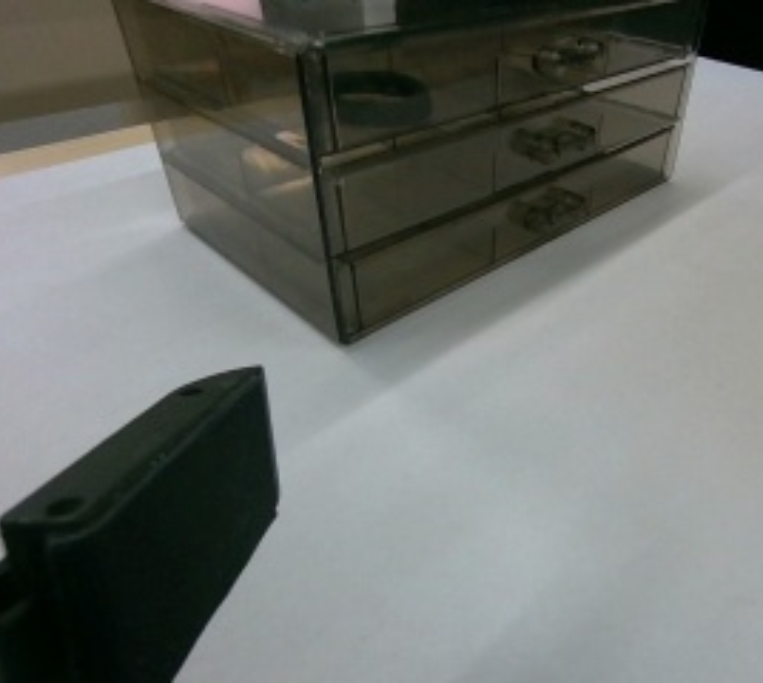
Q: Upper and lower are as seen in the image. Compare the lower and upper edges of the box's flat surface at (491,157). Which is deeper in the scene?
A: lower
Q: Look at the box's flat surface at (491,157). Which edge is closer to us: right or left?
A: left
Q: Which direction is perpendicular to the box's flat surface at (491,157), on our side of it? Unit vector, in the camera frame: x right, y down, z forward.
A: x=0.61, y=0.42, z=-0.67
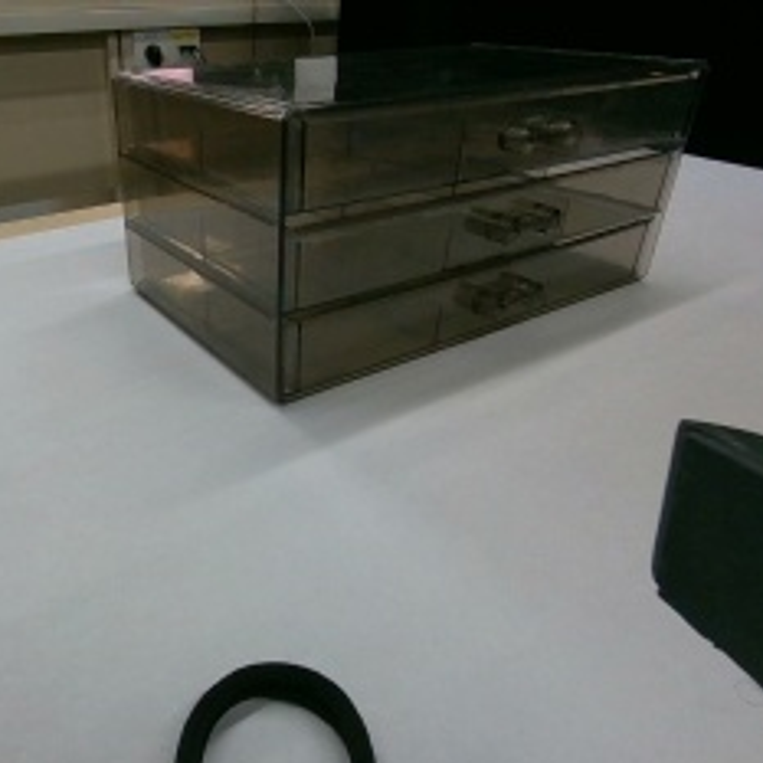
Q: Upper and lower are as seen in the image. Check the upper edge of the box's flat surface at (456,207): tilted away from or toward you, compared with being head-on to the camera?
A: toward
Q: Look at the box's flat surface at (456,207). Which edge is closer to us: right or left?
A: left
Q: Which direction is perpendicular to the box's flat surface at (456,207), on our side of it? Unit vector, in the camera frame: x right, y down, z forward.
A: x=0.66, y=0.40, z=-0.63
